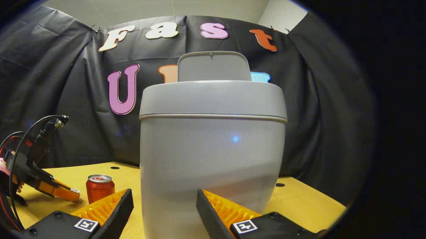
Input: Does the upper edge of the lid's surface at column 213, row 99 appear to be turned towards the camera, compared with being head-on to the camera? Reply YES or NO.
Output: NO
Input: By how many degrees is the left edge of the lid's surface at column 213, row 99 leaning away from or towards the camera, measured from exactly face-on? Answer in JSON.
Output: {"direction": "towards", "degrees": 4}
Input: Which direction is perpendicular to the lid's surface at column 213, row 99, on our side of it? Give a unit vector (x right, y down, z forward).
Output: x=0.06, y=-0.10, z=-0.99
